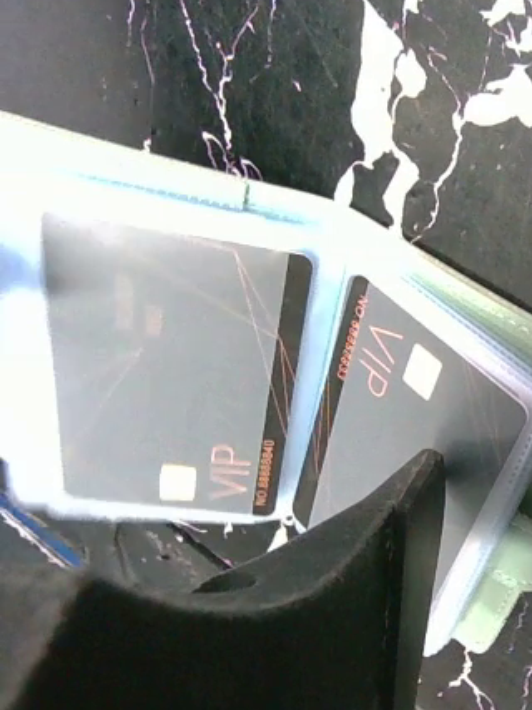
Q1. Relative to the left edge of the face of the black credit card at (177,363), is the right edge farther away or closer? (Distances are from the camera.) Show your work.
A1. Normal (right, down, forward): x=-0.08, y=0.51, z=-0.86
Result: closer

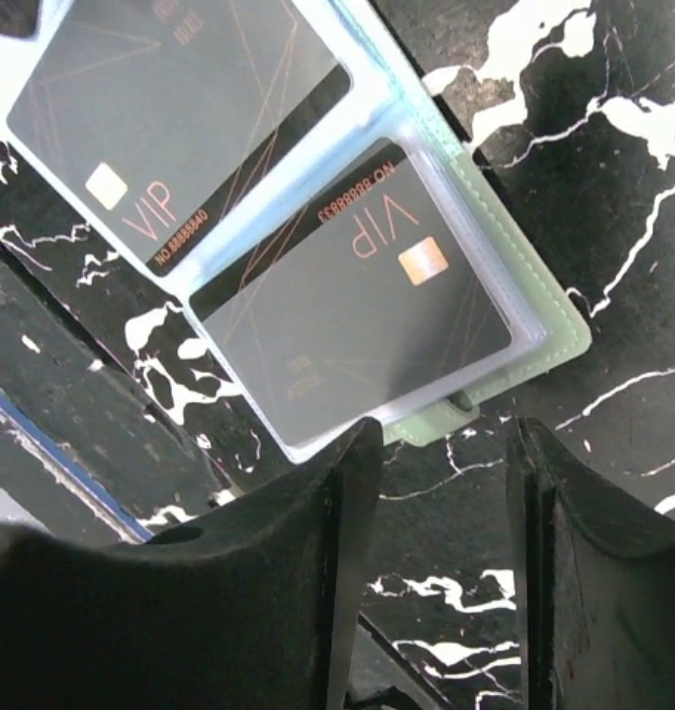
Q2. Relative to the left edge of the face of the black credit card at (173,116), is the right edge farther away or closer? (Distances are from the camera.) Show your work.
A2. Normal (right, down, forward): x=-0.41, y=0.50, z=-0.76
Result: closer

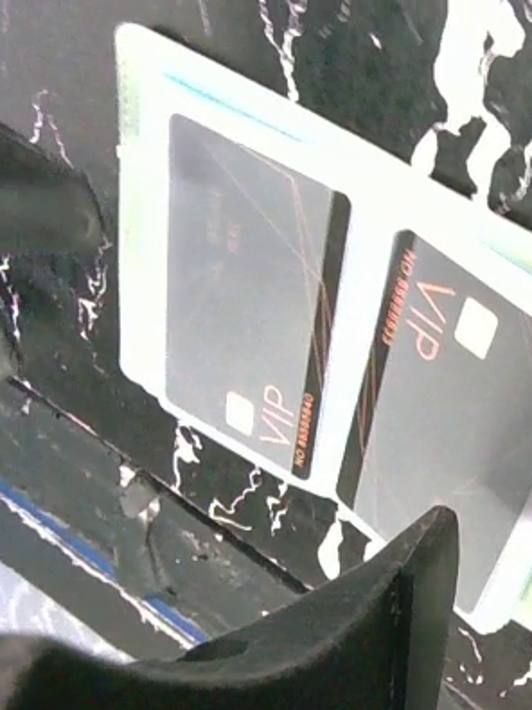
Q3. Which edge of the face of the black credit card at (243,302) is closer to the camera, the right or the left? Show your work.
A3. Normal (right, down, forward): x=-0.69, y=0.32, z=-0.65
Result: the right edge

